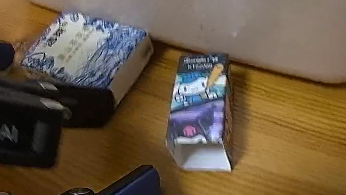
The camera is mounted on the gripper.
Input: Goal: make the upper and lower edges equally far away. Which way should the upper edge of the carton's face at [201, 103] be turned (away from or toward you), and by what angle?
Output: Turn it toward me by 38°
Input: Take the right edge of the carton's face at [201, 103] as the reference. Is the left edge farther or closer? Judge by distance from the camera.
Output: Farther
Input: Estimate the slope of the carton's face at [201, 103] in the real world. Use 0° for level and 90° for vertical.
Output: 1°
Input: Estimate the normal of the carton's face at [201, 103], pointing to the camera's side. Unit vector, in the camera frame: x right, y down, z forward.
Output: [-0.17, -0.62, -0.77]
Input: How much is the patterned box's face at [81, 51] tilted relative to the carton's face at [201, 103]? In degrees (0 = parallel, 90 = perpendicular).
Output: 2°
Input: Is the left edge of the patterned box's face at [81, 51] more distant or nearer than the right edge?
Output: More distant
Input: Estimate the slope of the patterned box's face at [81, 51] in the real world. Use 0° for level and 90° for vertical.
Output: 1°
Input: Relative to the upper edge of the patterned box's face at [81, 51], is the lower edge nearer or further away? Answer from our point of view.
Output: Nearer
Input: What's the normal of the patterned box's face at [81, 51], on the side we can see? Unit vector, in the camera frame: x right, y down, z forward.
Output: [-0.14, -0.61, -0.78]
